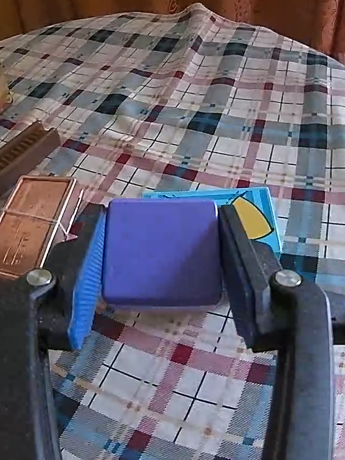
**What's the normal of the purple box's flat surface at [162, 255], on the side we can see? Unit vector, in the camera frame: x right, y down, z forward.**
x=-0.02, y=-0.35, z=-0.94

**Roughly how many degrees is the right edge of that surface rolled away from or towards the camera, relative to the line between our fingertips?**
3 degrees towards

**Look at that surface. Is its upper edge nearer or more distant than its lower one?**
more distant

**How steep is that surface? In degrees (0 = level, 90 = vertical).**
14 degrees

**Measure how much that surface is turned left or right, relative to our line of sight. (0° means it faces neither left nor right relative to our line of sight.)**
3 degrees left

